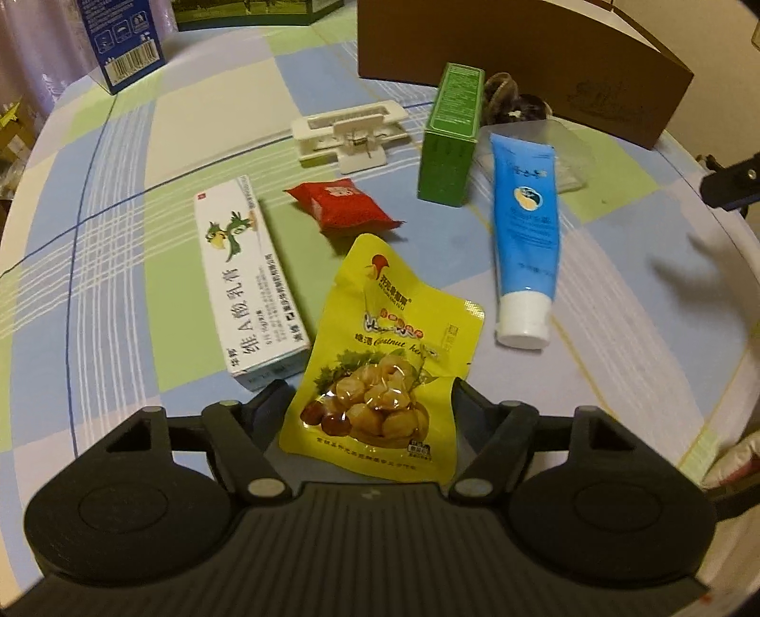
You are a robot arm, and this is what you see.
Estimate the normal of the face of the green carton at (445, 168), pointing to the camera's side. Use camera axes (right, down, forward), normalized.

x=-0.24, y=0.85, z=-0.46

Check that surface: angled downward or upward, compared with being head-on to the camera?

Downward.

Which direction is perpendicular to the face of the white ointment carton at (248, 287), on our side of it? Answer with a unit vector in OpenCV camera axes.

x=0.03, y=-0.47, z=-0.88

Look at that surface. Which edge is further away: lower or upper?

The upper edge.

